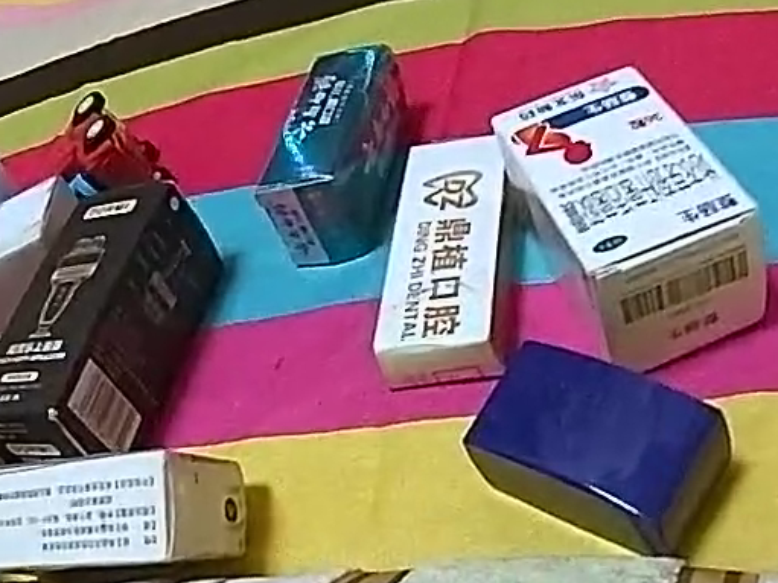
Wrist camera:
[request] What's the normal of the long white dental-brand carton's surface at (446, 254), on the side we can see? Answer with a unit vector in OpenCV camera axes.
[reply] (-0.31, -0.66, -0.68)
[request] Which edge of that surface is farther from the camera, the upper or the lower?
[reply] the upper edge
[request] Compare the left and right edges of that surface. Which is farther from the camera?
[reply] the left edge
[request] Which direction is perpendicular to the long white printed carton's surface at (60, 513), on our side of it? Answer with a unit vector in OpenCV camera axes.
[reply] (-0.35, -0.26, -0.90)
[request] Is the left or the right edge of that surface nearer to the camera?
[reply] the right edge
